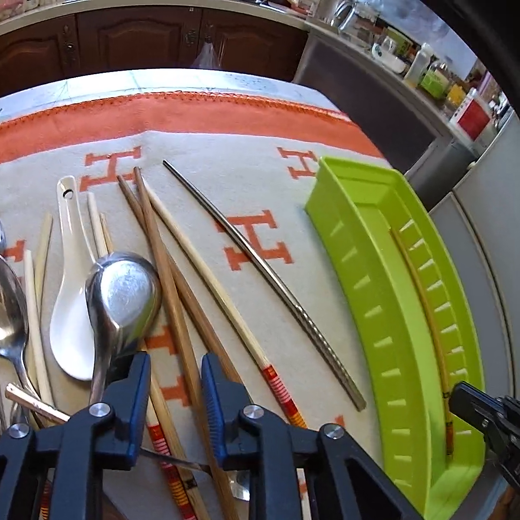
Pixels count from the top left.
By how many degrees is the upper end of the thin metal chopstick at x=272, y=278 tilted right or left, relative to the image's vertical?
Left by 39°
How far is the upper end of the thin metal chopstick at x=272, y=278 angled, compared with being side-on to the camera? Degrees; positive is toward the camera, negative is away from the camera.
-7
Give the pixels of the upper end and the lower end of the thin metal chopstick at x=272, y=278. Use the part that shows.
x=163, y=160 and x=363, y=409
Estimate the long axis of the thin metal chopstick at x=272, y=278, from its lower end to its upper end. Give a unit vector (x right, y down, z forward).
(-0.64, -0.75, 0.17)
